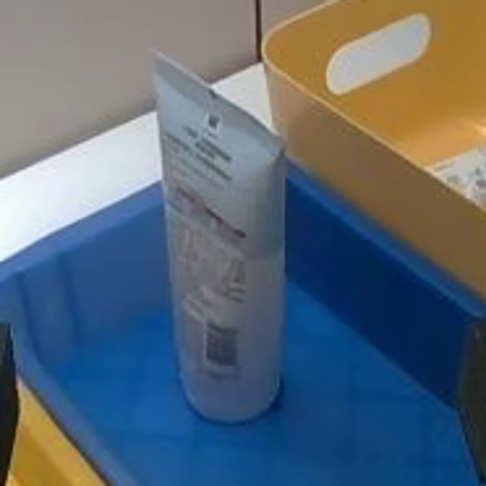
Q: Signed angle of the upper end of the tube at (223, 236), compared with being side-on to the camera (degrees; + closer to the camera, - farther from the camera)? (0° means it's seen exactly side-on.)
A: 45
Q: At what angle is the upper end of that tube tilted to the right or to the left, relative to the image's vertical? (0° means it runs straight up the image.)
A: 5° to the left
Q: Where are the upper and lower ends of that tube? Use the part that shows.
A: (208, 50) and (239, 421)
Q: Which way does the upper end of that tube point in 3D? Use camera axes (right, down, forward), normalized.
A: x=-0.05, y=-0.72, z=-0.69
